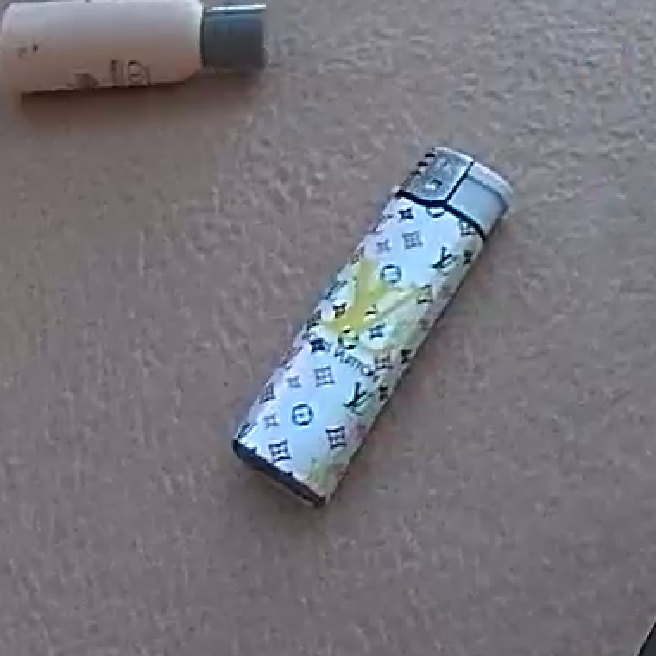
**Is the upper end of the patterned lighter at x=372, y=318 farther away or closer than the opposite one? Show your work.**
Ends: upper x=479, y=159; lower x=274, y=482
Axis, lower to upper (right, down, forward): [0.55, -0.77, 0.32]
Result: Farther away

